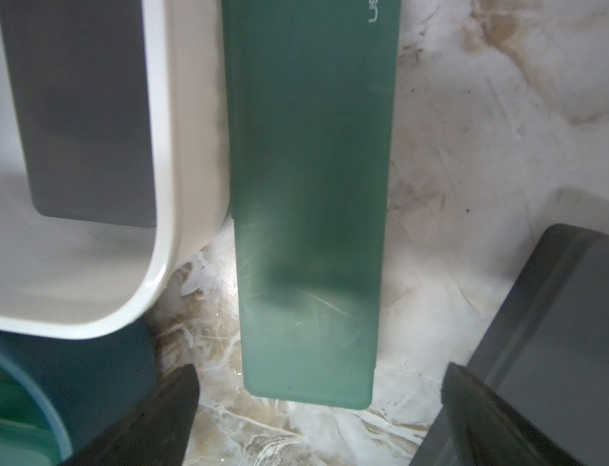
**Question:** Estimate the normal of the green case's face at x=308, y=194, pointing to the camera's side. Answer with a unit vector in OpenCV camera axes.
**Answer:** x=-0.17, y=0.25, z=-0.95

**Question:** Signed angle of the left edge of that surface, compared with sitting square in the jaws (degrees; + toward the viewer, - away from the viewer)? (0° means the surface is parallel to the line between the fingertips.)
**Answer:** -6

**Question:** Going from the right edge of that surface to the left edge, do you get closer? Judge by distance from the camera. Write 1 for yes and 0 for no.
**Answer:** 0

